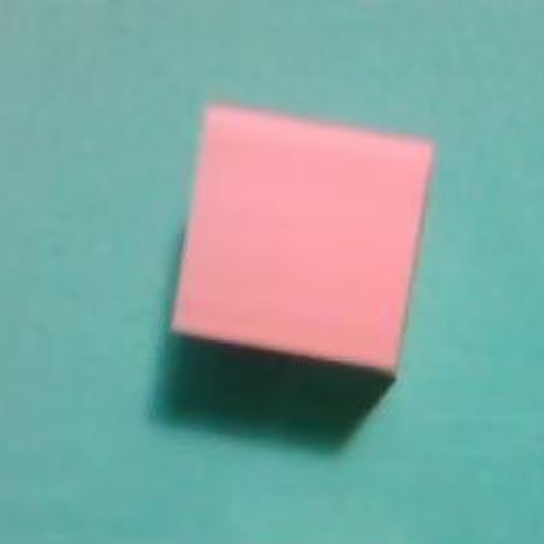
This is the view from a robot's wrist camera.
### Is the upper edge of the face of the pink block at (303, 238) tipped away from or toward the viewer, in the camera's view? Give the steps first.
Normal (right, down, forward): x=-0.18, y=-0.12, z=-0.98
Result: Away from the viewer.

